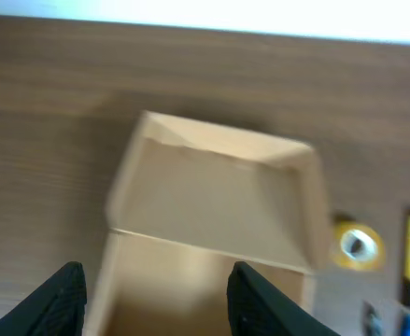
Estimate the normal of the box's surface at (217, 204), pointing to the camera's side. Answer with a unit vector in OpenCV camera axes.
x=0.17, y=-0.65, z=-0.74
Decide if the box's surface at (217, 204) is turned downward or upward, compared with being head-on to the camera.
Up
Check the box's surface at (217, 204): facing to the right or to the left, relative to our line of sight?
Right
